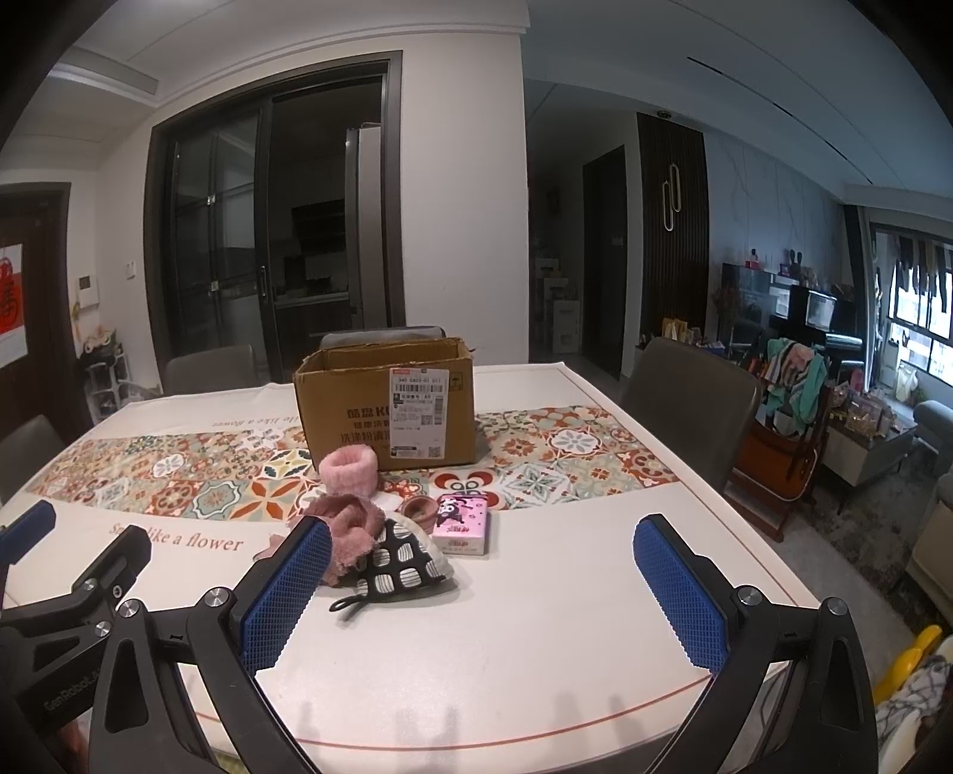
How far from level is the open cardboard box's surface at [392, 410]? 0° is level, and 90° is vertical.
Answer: 90 deg.
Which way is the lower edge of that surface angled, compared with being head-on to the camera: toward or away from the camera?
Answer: Away.
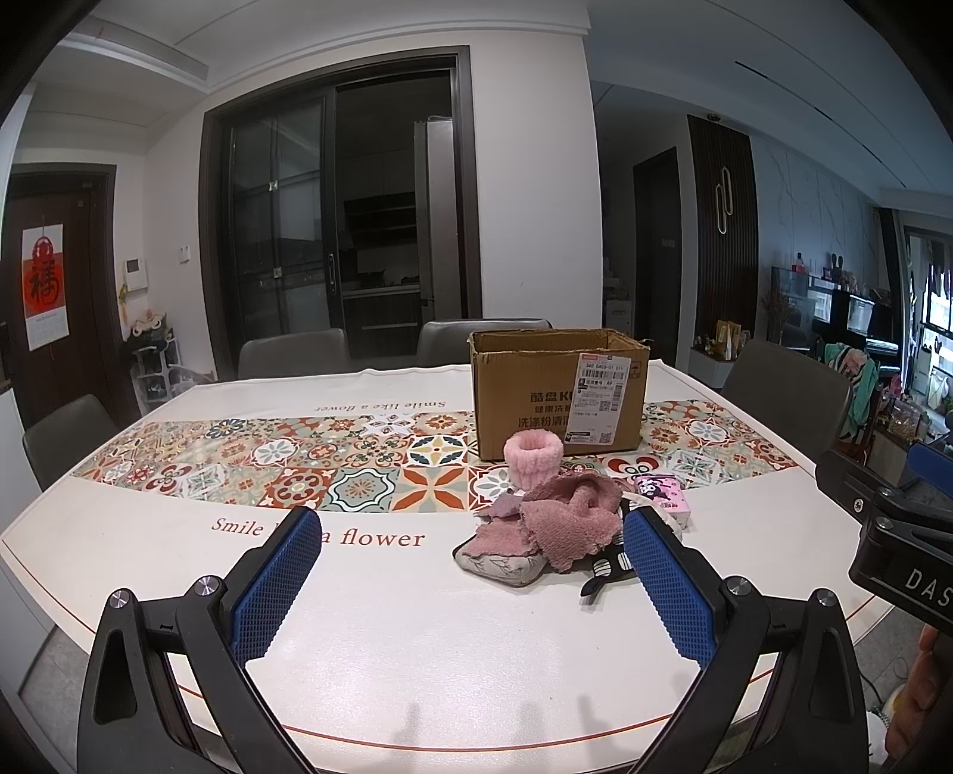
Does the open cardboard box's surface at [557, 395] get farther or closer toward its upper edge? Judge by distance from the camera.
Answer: Closer.
